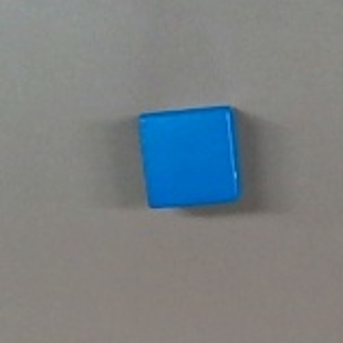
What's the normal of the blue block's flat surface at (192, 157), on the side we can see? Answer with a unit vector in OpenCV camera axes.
[-0.14, 0.08, -0.99]
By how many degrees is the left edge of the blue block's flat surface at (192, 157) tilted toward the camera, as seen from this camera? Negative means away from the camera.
-7
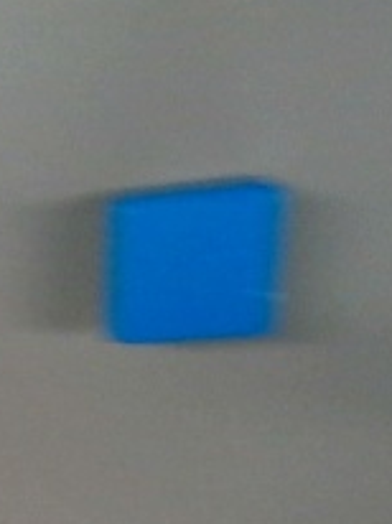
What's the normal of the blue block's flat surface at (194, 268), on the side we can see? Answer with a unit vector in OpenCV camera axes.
[0.04, 0.15, -0.99]
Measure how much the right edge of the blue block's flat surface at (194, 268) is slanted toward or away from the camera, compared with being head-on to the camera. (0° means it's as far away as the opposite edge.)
Away by 2°
